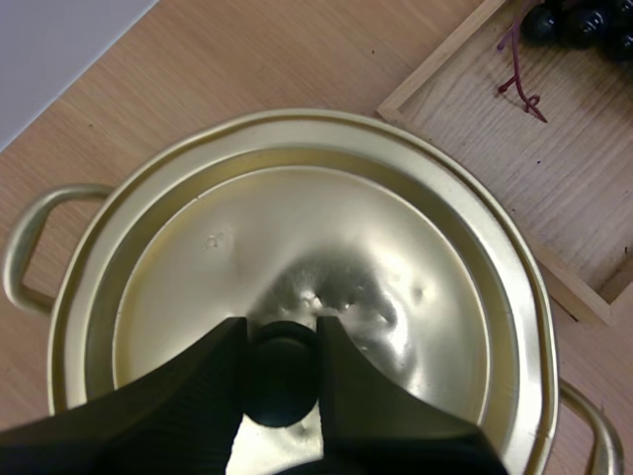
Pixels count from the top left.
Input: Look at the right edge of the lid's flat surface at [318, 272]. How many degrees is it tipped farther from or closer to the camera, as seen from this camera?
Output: closer by 6 degrees
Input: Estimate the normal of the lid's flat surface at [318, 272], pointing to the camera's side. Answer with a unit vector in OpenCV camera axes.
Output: x=-0.10, y=-0.04, z=-0.99
